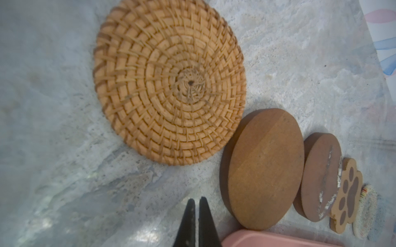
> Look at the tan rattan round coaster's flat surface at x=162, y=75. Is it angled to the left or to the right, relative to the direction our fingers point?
to the right
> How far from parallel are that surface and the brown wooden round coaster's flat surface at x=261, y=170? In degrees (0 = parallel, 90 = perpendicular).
1°
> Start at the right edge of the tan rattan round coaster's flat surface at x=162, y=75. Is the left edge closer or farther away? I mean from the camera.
closer
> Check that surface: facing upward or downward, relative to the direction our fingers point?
upward
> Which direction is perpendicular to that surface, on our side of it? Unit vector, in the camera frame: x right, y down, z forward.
[0.42, 0.06, -0.91]
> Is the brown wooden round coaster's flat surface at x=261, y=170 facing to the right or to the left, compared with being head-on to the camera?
to the right
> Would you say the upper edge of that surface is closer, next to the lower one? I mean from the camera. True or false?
true
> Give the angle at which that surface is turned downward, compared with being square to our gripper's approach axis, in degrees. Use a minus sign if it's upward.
-21
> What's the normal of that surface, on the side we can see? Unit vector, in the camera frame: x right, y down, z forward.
[0.42, 0.08, -0.90]
